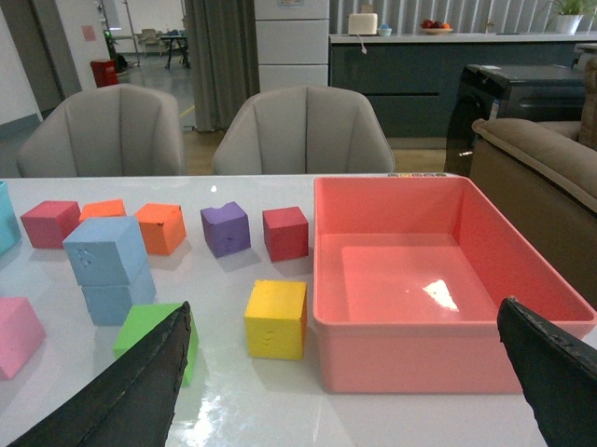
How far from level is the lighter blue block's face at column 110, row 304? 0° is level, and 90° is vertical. 90 degrees
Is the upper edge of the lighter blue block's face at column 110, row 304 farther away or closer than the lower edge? Closer
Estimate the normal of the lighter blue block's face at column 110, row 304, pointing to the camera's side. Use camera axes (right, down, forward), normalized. x=0.01, y=0.50, z=-0.87
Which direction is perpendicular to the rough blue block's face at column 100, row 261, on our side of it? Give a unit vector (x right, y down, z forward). x=0.04, y=0.53, z=-0.85
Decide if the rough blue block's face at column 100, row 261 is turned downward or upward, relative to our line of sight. Down
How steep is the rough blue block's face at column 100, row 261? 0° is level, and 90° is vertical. 88 degrees
